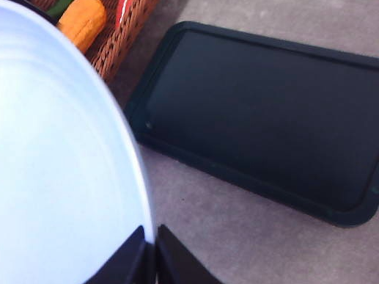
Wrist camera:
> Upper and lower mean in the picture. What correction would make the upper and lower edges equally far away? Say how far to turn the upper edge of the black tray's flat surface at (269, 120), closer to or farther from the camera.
Turn it closer to the camera by 25°.
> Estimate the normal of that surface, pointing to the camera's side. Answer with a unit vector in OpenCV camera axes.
x=-0.24, y=-0.37, z=-0.90
